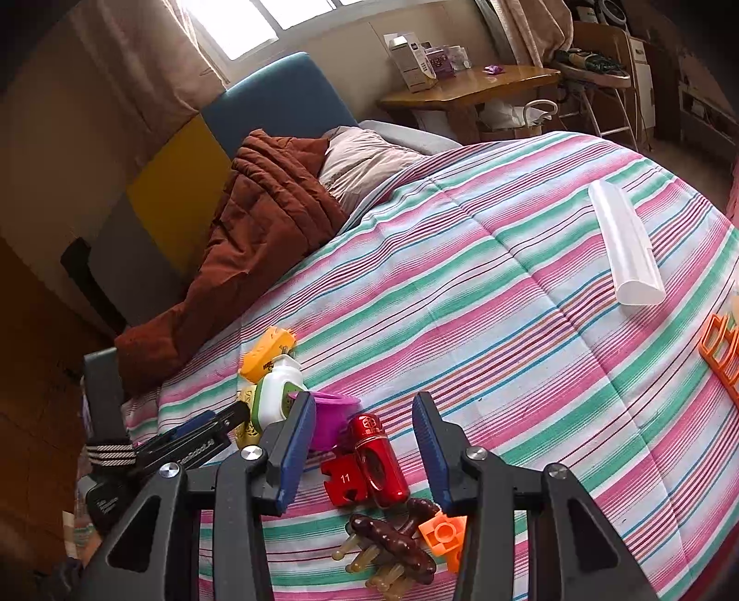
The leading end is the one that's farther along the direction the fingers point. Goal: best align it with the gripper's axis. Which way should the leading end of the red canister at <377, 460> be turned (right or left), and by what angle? turn it 21 degrees right
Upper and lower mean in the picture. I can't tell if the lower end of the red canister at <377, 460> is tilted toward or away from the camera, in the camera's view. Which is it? toward
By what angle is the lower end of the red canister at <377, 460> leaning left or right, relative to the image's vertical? 21 degrees right
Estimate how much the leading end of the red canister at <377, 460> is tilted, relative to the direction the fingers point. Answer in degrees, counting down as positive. -30
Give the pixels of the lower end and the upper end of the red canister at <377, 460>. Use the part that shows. <394, 505> and <359, 414>
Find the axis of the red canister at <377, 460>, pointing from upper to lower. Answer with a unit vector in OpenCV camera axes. x=0.33, y=0.61, z=-0.72
